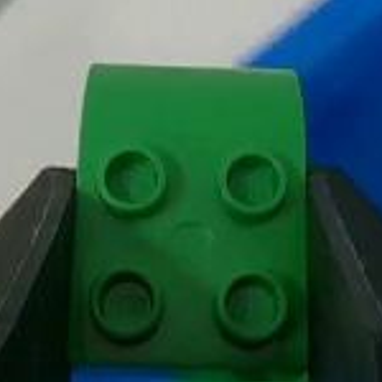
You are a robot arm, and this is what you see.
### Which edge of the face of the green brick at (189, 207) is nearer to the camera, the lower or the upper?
the lower edge

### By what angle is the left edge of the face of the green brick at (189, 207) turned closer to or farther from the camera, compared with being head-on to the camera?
closer to the camera by 2 deg

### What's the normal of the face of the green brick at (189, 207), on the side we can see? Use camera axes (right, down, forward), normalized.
x=0.04, y=-0.40, z=-0.91

